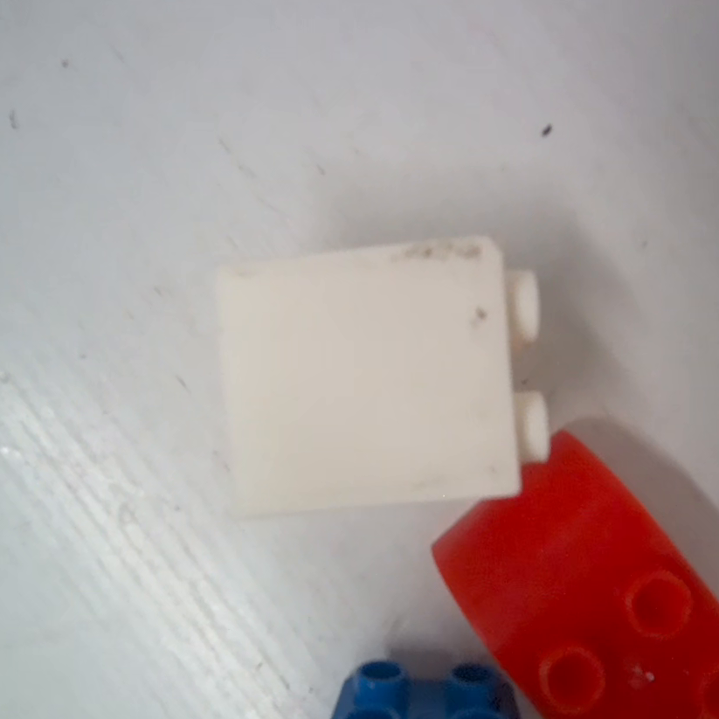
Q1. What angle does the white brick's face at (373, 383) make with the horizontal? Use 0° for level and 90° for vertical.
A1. 1 degree

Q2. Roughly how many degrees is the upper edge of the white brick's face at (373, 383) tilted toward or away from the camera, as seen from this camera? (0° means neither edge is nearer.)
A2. 1 degree away

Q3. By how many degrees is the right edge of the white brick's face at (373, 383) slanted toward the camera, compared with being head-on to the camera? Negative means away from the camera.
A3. 6

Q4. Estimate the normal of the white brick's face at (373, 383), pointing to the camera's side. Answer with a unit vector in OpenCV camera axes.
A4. (-0.13, -0.05, -0.99)

